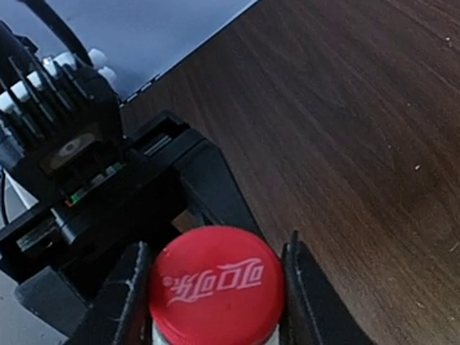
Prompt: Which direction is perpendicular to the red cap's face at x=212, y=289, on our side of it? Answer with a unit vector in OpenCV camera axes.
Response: (-0.03, -0.45, -0.89)

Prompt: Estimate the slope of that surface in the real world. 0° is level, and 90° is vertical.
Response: 27 deg

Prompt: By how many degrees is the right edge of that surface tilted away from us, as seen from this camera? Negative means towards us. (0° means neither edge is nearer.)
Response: -4

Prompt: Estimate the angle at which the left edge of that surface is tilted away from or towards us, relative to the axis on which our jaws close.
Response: 3 deg away from us

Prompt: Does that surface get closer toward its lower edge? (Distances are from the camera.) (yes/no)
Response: Yes

